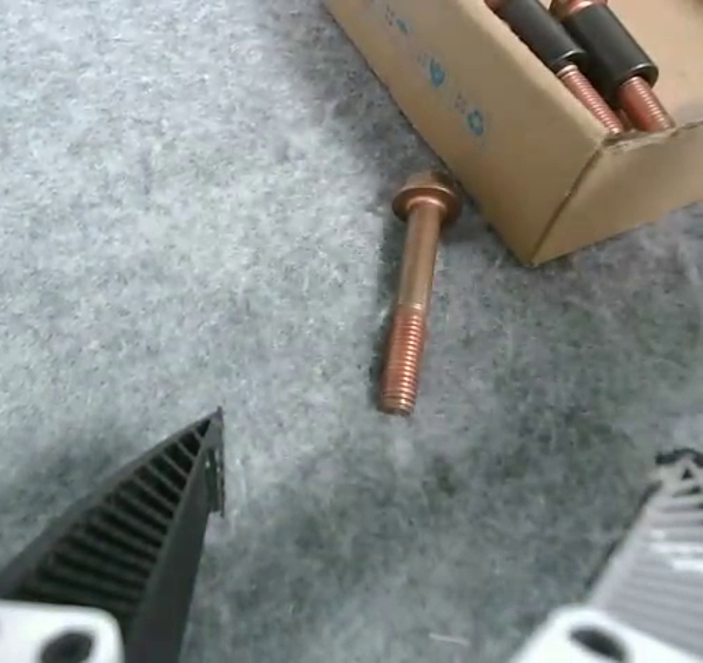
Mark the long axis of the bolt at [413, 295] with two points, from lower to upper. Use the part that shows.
[394, 413] and [433, 173]

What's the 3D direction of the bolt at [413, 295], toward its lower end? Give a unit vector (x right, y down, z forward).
(-0.18, 0.88, -0.44)

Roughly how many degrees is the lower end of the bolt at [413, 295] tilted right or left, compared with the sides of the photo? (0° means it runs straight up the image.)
left by 9 degrees

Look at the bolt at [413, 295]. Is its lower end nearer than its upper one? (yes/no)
yes

